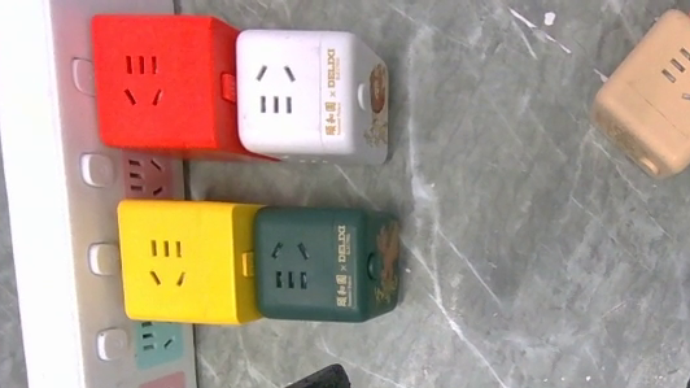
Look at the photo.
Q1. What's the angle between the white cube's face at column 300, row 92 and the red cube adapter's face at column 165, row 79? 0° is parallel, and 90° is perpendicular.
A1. 1°.

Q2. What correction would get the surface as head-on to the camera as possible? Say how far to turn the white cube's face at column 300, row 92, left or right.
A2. Turn it 25° right.

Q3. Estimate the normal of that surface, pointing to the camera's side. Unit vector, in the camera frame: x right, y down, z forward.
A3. (-0.37, -0.06, -0.93)

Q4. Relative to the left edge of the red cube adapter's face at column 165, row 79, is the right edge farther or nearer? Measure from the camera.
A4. Nearer.

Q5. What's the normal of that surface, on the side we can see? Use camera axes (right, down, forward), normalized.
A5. (-0.37, -0.04, -0.93)

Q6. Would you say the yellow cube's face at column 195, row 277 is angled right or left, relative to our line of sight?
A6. Left.

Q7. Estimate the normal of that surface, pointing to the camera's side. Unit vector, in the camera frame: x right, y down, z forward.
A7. (-0.38, -0.06, -0.92)

